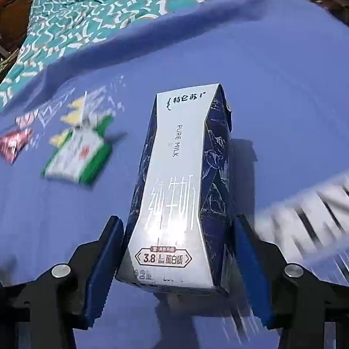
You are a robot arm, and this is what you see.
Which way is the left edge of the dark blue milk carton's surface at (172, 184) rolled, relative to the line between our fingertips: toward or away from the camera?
Away from the camera
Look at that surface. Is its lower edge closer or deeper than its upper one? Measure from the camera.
Closer
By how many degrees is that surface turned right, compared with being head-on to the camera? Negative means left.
-24
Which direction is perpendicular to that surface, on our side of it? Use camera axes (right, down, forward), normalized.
(-0.36, -0.51, -0.78)
